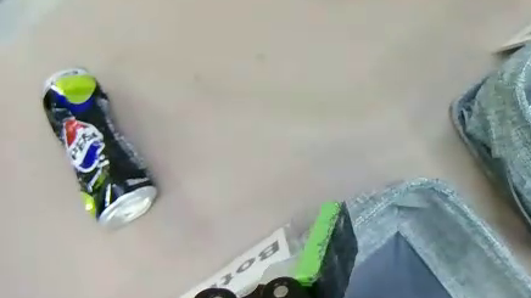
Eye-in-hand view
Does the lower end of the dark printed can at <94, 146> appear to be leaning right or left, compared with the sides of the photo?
right

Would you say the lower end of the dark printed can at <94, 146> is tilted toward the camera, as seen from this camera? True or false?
true

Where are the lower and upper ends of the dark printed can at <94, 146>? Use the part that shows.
<133, 220> and <62, 70>

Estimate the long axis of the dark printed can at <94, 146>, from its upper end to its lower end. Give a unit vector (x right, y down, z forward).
[0.55, 0.80, -0.23]

